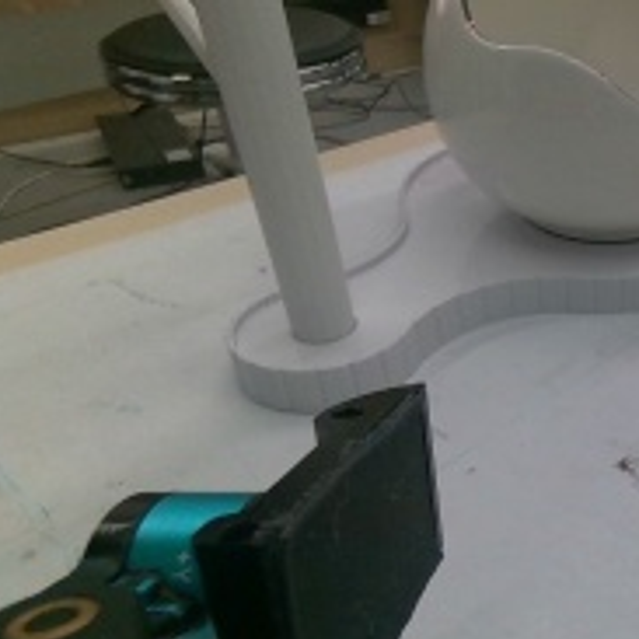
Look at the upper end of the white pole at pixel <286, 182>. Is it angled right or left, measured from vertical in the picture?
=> Left
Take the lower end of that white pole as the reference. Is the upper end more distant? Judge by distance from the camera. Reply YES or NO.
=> NO
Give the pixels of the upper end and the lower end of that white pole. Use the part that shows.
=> <239, 0> and <327, 340>
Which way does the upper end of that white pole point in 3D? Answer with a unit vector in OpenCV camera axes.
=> x=-0.19, y=-0.86, z=-0.48
